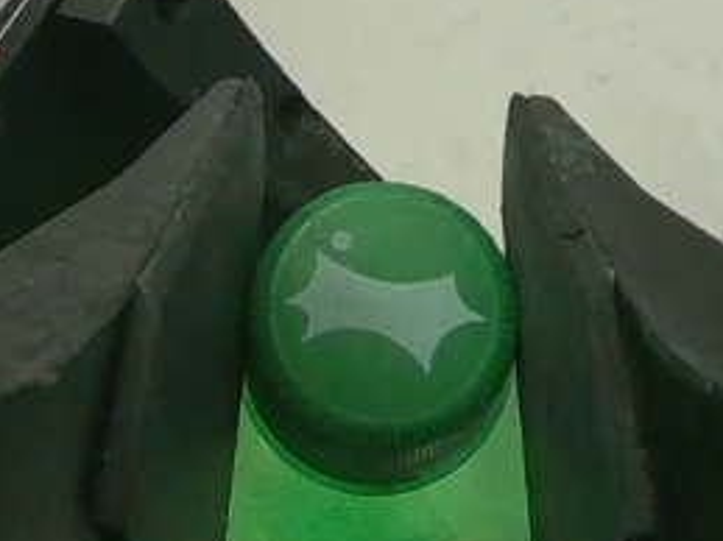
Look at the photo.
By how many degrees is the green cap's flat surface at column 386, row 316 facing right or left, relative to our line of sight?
2 degrees right
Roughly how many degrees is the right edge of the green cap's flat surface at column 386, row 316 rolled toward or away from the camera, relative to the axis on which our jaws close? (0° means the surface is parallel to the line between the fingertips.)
3 degrees away
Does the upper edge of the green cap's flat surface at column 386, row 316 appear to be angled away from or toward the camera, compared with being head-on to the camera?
Away
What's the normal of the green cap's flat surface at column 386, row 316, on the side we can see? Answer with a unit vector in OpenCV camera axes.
x=0.02, y=-0.35, z=-0.94
